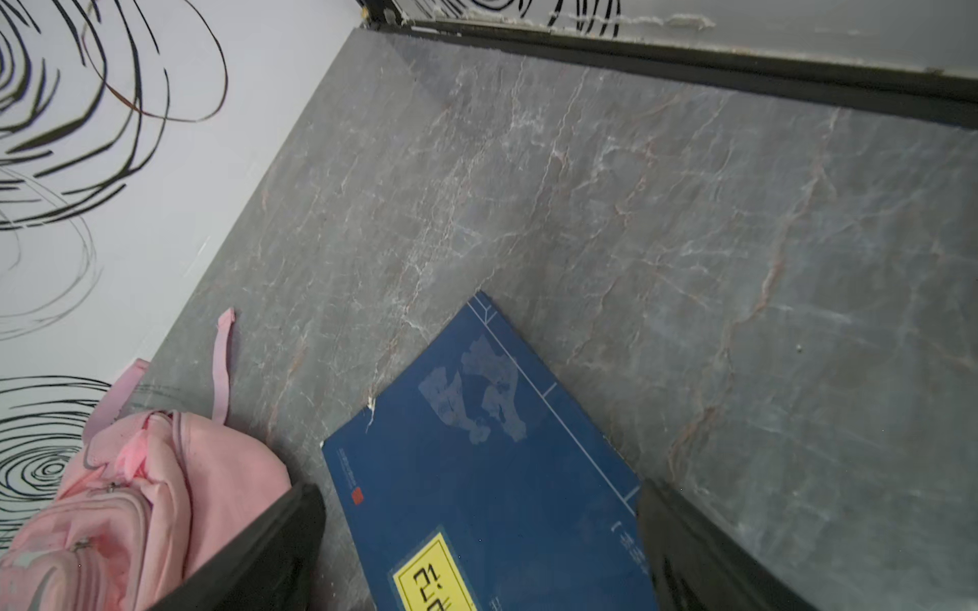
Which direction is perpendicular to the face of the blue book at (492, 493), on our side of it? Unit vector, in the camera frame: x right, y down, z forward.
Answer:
(-0.43, -0.35, -0.83)
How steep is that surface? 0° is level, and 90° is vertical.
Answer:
5 degrees.
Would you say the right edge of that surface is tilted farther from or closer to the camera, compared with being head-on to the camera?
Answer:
Closer.
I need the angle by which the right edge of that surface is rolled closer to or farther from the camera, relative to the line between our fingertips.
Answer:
Closer by 27 degrees.
